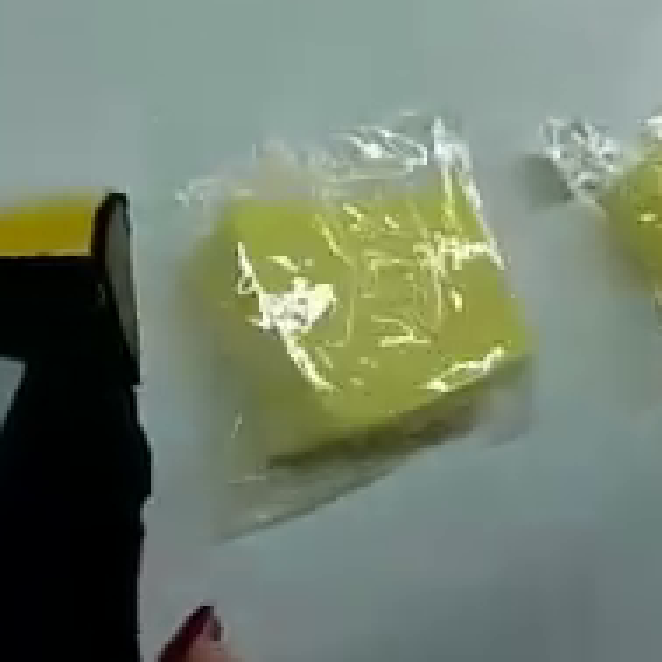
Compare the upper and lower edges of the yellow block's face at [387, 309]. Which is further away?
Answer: upper
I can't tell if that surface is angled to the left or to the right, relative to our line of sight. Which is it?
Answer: right
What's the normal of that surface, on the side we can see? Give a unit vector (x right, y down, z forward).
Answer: (0.41, -0.29, -0.86)
